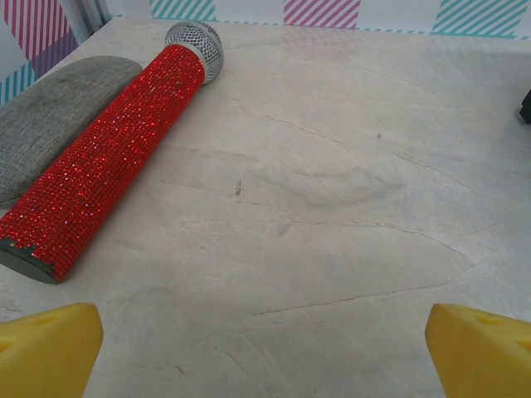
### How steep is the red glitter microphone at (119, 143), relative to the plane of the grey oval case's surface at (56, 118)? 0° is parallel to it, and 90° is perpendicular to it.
1 deg

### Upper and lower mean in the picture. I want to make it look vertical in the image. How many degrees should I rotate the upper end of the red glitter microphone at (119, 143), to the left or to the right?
Turn it left by 39 deg

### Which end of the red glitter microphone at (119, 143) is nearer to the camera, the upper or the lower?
Lower

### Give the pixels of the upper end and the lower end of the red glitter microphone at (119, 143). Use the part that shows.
(213, 28) and (15, 271)

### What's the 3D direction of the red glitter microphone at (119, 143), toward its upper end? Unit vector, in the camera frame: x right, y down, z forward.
(0.28, -0.76, 0.59)

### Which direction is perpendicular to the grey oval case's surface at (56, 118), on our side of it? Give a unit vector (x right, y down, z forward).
(0.08, -0.61, -0.79)

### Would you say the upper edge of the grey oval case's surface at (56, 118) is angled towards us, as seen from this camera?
No

